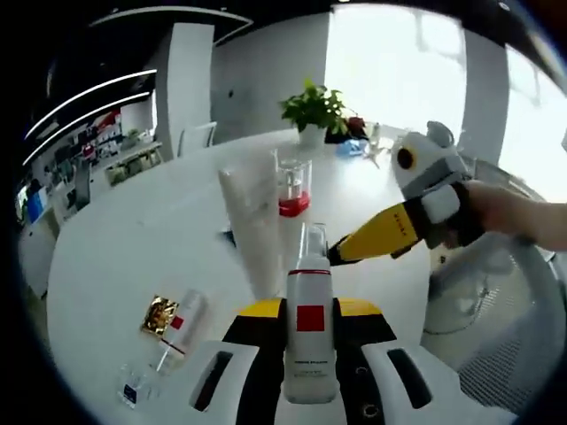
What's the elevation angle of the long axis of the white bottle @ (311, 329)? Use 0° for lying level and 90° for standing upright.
17°
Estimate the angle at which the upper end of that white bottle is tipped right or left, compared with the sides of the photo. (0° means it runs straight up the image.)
2° left
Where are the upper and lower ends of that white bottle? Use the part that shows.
(308, 253) and (313, 403)
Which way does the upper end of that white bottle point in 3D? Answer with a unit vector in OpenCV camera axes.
x=0.04, y=-0.76, z=0.65
